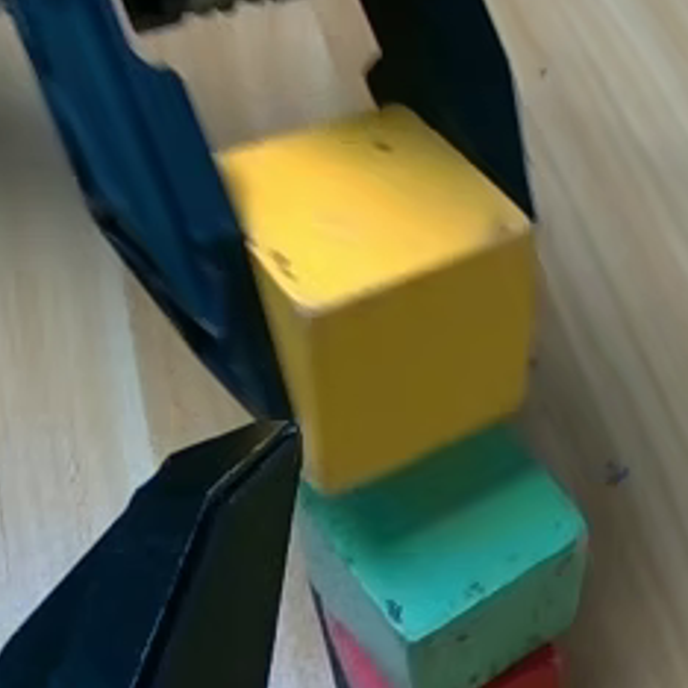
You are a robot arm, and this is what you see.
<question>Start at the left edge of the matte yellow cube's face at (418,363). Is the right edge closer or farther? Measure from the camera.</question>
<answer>farther</answer>
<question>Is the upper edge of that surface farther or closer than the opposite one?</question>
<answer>closer</answer>
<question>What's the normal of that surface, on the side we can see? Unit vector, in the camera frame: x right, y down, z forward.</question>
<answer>(0.49, 0.55, -0.68)</answer>
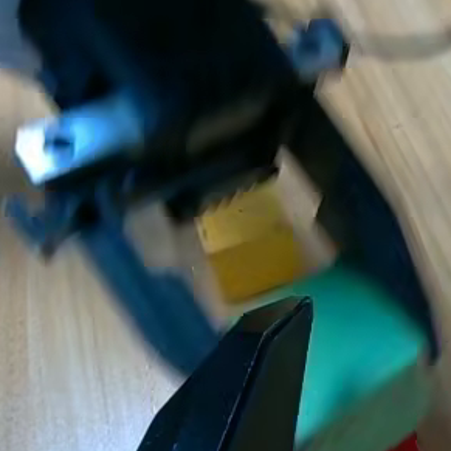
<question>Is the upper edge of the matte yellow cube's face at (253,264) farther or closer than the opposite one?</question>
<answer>closer</answer>
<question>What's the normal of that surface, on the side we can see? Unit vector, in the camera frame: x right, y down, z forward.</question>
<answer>(0.22, 0.62, -0.75)</answer>
